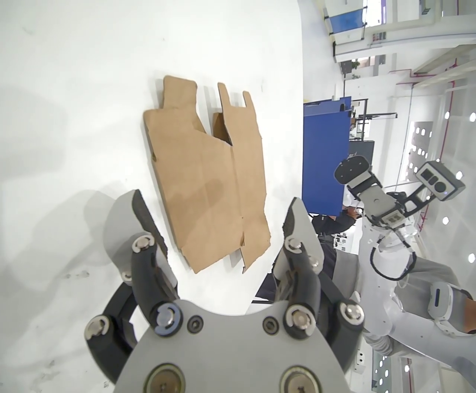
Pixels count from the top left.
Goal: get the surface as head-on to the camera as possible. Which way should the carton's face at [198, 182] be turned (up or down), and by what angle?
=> Turn it up by 4°
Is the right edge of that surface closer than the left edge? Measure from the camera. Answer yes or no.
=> No
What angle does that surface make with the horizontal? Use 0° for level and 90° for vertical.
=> 9°
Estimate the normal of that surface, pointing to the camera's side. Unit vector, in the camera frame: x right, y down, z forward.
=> [0.76, 0.11, -0.64]
